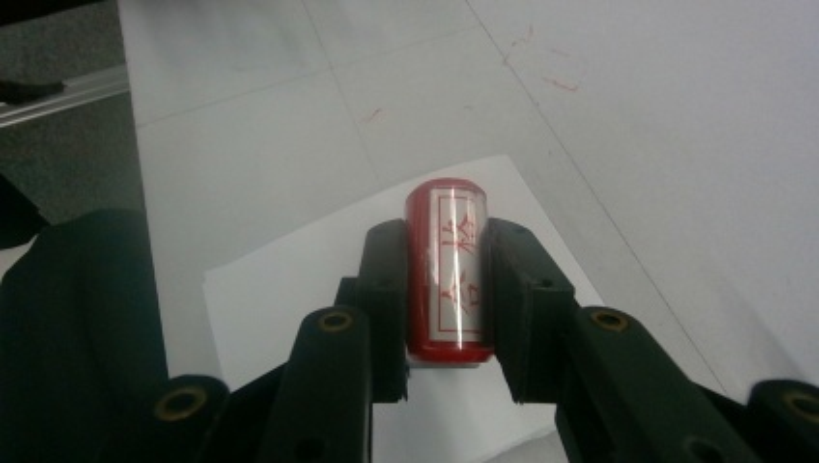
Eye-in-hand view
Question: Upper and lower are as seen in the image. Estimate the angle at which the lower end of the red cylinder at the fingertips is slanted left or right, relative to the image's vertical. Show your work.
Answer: Ends: lower <450, 363>; upper <443, 178>
Result: 2° right

